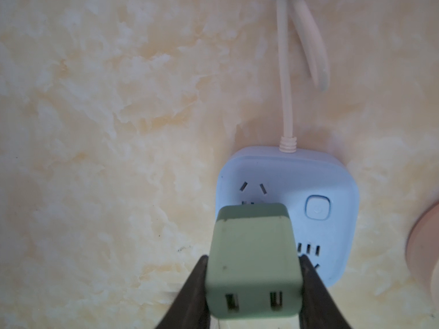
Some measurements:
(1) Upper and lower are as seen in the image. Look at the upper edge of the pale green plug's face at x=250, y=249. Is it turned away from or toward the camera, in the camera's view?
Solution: away from the camera
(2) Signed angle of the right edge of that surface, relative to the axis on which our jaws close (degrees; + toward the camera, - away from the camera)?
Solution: 5
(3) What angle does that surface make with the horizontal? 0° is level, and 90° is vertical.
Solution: 78°
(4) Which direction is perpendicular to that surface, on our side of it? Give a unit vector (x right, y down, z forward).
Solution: (-0.16, -0.87, -0.47)
